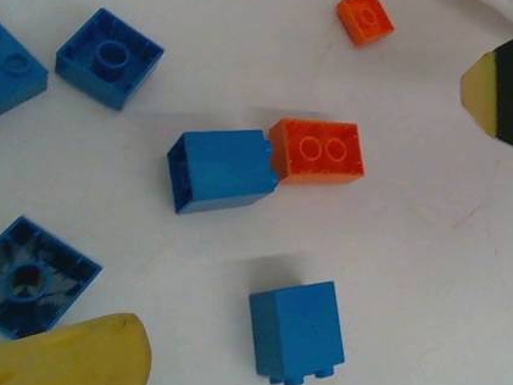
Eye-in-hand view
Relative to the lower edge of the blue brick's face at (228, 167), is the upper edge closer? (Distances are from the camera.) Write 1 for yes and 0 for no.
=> 0
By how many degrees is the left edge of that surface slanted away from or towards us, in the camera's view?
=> towards by 19°
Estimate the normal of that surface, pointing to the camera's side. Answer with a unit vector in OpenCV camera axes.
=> x=0.37, y=-0.21, z=-0.90
